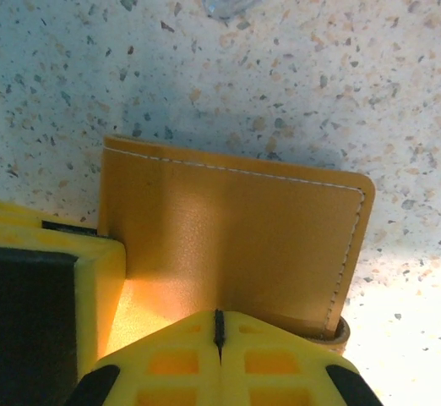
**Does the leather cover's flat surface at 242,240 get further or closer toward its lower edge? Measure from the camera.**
Further

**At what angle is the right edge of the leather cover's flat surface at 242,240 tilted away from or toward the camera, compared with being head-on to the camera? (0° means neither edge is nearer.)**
4 degrees toward the camera

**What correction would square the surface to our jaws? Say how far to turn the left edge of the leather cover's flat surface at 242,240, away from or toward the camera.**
Turn it 8 degrees toward the camera

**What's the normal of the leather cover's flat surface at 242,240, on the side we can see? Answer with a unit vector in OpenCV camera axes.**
x=-0.13, y=0.27, z=-0.95

